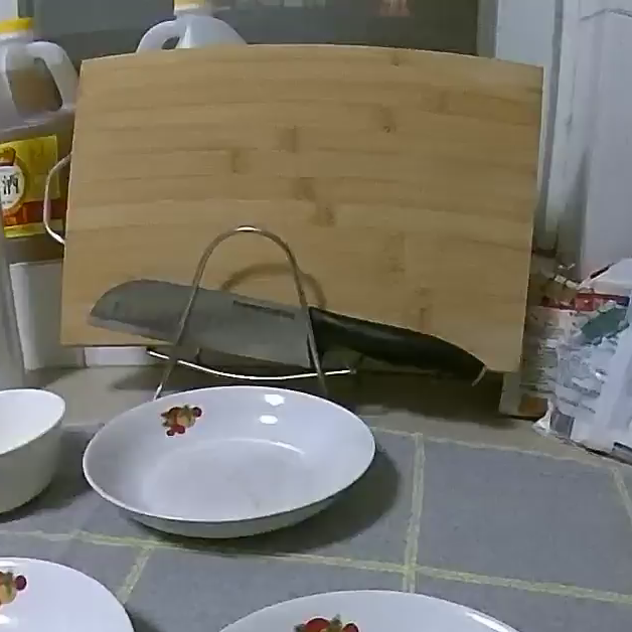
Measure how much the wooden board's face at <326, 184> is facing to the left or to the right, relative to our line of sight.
To the left by 6°.
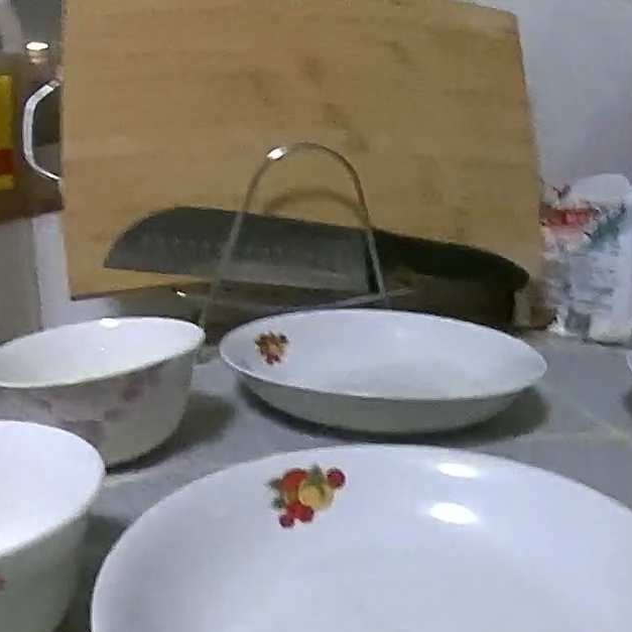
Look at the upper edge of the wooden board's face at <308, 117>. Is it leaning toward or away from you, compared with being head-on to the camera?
Away from me.
